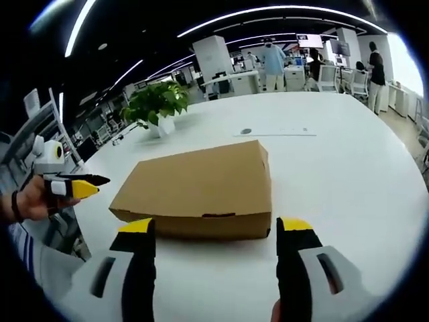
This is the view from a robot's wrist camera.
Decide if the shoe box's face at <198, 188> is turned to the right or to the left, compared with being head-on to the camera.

left

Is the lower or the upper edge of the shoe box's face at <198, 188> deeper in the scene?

upper

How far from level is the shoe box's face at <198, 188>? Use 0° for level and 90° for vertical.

1 degree

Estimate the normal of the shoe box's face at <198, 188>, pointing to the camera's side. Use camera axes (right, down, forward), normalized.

(-0.29, -0.77, -0.57)

